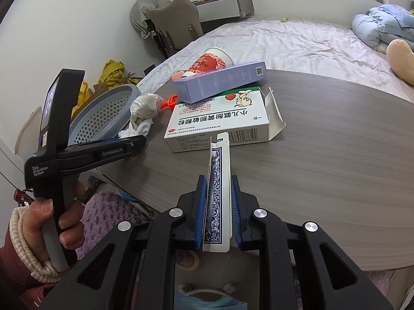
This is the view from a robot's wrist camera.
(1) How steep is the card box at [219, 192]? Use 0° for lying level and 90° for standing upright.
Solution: 5 deg.
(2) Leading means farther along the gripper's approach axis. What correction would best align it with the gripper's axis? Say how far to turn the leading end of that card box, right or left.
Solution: Turn it 2 deg left.
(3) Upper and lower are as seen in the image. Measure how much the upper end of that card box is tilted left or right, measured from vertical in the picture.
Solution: 1 deg right.
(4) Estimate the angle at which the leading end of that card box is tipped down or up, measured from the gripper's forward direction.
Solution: 29 deg up.
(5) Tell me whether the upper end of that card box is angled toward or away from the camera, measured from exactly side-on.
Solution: Away from the camera.
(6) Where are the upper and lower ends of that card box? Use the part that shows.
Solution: [220, 131] and [218, 252]
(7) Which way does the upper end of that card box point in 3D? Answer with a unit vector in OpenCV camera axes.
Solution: [0.07, -0.74, 0.67]
